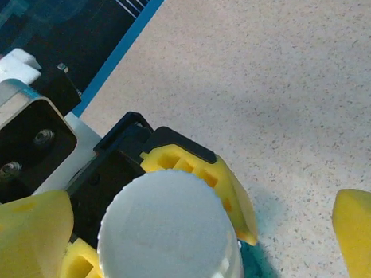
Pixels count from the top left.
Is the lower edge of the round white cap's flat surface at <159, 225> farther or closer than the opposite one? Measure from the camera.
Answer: Closer.
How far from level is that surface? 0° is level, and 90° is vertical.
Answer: 27°.
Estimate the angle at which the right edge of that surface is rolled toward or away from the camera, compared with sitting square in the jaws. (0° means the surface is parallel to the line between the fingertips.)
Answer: 6° toward the camera.
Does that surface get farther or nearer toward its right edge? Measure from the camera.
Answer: Nearer.
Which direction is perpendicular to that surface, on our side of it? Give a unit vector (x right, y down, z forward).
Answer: (-0.16, -0.47, -0.87)
